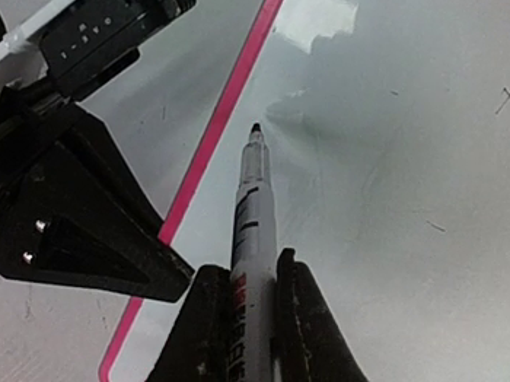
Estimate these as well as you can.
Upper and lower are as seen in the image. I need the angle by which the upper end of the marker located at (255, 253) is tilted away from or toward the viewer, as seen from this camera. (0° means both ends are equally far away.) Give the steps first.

Ends: upper (254, 124); lower (255, 381)
Axis, lower to upper (right, down, forward): [0.00, -0.52, 0.85]
Result: Away from the viewer by 56°.

